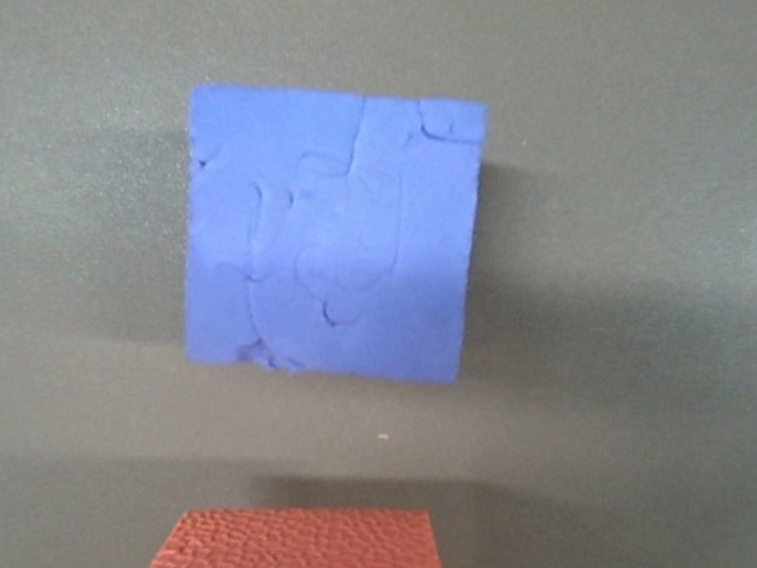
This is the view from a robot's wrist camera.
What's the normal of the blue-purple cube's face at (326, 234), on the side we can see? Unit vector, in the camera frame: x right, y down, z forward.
x=0.06, y=0.04, z=-1.00
